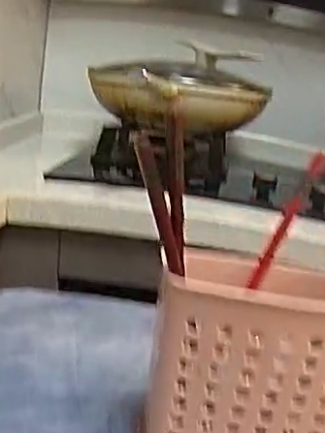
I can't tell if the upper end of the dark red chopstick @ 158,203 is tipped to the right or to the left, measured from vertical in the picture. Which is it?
to the left
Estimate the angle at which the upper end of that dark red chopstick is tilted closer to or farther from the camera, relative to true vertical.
4° closer to the camera
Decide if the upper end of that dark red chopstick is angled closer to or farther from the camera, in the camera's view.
closer to the camera
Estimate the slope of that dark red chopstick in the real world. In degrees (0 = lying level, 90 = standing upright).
68°
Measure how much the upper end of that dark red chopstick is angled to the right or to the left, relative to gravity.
22° to the left
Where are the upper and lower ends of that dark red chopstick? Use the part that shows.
138,131 and 178,276
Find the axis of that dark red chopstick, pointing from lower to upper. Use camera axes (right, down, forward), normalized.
[-0.24, -0.92, -0.31]
